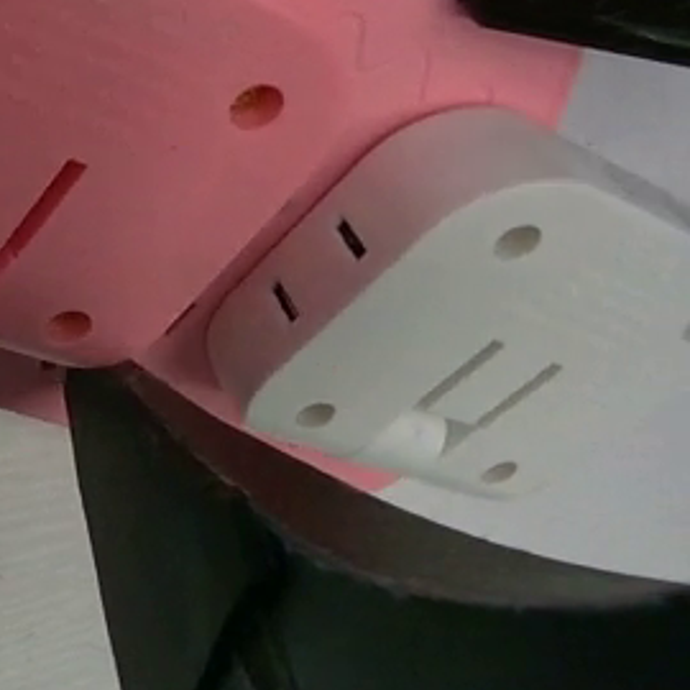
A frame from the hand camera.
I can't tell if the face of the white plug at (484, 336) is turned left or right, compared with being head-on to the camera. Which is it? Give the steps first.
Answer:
Normal (right, down, forward): [0.30, 0.69, -0.66]
Result: right
